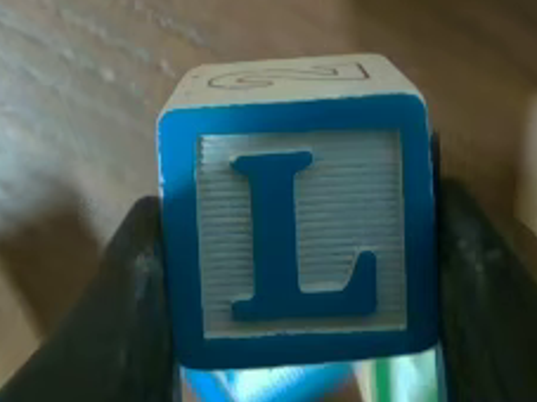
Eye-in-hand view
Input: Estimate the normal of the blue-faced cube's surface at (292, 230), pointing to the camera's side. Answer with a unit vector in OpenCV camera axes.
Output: [0.01, 0.30, -0.95]
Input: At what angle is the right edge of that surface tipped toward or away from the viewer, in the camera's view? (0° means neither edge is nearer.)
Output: 3 degrees away.
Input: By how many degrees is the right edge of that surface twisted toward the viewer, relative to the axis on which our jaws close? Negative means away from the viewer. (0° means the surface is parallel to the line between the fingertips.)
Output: -2
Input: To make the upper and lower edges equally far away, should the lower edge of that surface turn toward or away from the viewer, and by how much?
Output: Turn it 19 degrees toward the viewer.
